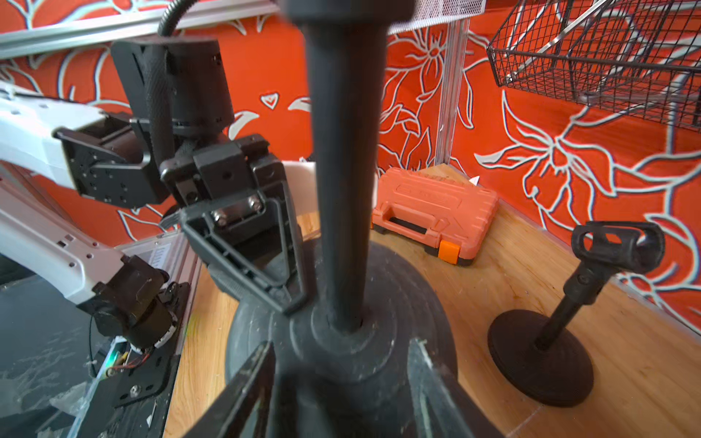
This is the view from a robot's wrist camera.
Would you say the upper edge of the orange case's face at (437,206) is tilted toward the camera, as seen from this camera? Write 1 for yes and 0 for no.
0
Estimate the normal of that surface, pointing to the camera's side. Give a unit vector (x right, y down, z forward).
x=-0.12, y=-0.77, z=-0.62
